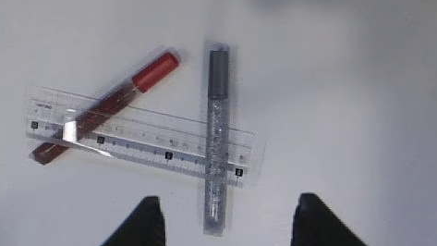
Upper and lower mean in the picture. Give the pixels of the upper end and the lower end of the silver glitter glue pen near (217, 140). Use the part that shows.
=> (220, 47) and (213, 235)
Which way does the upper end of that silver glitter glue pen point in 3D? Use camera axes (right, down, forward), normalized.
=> (0.04, -0.99, -0.14)
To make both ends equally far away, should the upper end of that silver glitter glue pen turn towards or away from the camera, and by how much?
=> Turn it away from the camera by 11°
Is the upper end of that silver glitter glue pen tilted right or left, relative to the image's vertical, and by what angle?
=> Right by 2°
